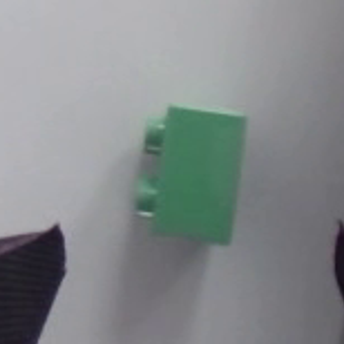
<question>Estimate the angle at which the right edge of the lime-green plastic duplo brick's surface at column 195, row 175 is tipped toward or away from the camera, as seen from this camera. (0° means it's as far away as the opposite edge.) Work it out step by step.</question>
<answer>Normal (right, down, forward): x=-0.06, y=0.08, z=-1.00
Result: 1° toward the camera</answer>
